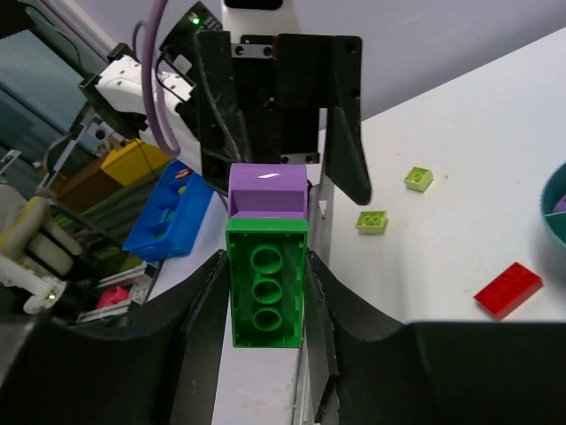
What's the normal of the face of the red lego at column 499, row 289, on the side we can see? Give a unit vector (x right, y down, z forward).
[-0.58, -0.58, -0.57]
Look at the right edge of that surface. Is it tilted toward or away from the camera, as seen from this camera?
Toward the camera
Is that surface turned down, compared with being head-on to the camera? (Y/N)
N
